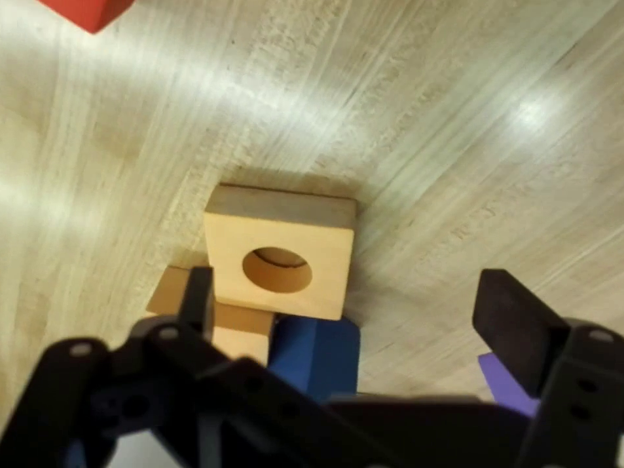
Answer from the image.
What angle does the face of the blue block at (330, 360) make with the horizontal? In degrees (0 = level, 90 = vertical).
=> 89°
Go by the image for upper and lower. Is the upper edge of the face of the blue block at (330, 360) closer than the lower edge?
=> nope
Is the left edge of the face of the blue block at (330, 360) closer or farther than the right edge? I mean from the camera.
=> closer
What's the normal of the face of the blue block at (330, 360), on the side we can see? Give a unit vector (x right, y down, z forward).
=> x=0.67, y=-0.48, z=-0.57
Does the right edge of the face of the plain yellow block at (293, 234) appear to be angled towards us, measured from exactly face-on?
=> yep
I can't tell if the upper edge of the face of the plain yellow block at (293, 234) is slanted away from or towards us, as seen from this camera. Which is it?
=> towards
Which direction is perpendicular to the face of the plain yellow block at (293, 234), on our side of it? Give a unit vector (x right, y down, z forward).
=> x=-0.12, y=0.70, z=-0.70
